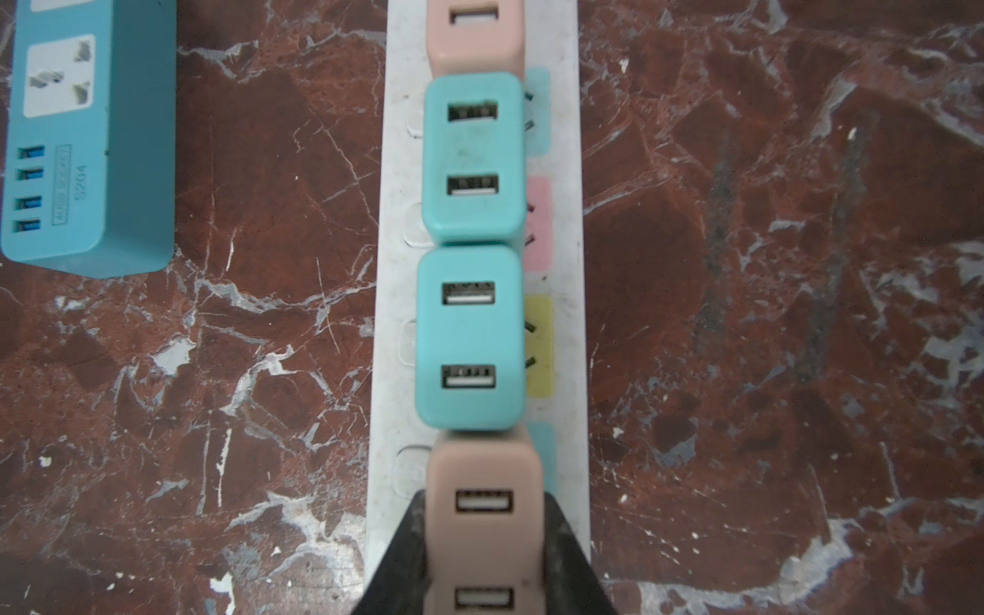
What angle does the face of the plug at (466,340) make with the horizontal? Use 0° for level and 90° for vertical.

1°

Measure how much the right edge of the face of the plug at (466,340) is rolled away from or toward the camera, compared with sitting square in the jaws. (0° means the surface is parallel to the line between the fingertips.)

toward the camera by 5°

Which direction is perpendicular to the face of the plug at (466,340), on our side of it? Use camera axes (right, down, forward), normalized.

[-0.04, -0.13, -0.99]

